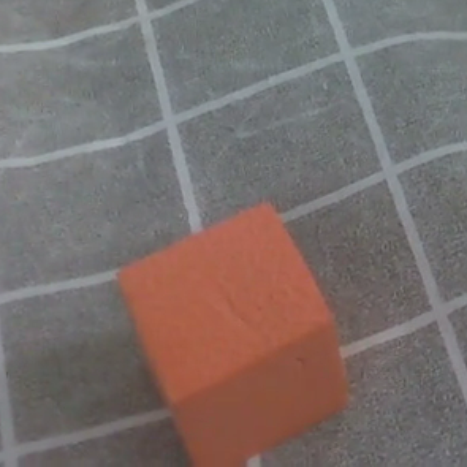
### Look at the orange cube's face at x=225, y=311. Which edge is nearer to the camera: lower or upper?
lower

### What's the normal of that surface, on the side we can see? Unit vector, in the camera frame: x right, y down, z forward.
[-0.15, -0.55, -0.82]

